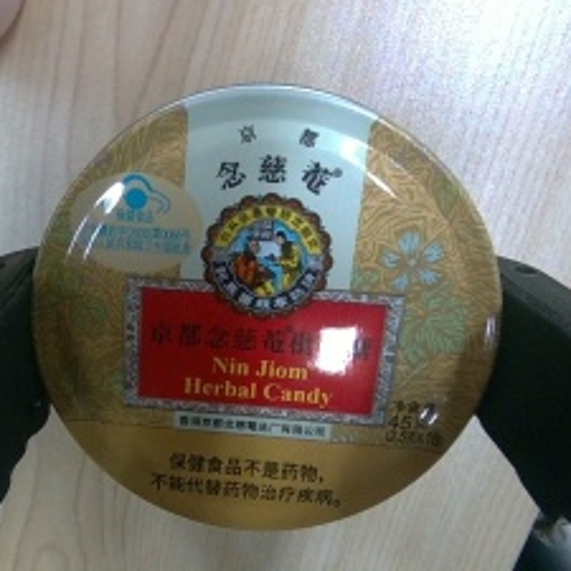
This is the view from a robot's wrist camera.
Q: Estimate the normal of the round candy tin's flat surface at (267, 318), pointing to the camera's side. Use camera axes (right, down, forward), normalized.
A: [0.09, 0.26, -0.96]
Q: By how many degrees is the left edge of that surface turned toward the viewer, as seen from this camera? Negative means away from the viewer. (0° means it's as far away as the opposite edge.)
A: 4
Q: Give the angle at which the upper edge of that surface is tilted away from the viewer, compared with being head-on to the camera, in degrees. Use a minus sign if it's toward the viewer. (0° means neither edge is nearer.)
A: -18
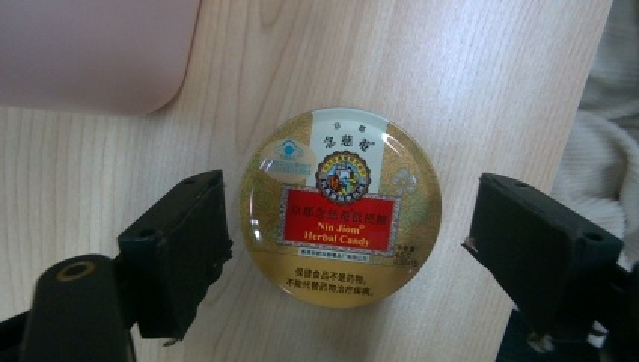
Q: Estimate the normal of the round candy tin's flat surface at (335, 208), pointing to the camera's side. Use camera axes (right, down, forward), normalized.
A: [-0.03, 0.12, -0.99]
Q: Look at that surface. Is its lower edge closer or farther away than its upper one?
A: farther away
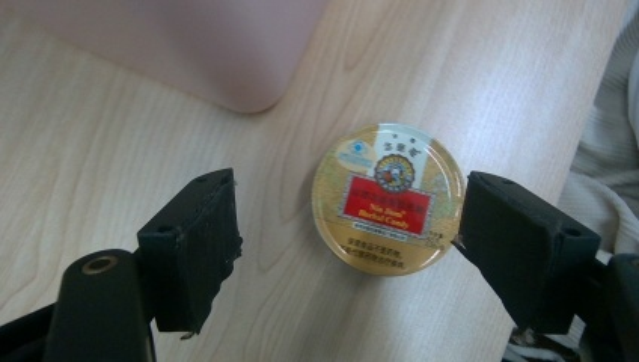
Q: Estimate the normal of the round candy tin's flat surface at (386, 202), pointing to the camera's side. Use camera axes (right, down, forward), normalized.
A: [-0.06, -0.11, -0.99]
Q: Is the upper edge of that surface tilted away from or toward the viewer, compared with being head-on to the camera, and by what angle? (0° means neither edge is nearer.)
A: 2° away
